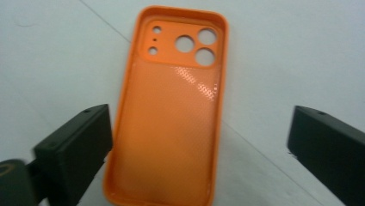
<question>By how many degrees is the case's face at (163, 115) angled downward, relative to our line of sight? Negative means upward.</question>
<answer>-9</answer>
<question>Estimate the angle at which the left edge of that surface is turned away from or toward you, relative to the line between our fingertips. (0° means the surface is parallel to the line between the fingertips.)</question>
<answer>0°</answer>
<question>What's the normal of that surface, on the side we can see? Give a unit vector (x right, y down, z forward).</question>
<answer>[0.01, -0.23, -0.97]</answer>
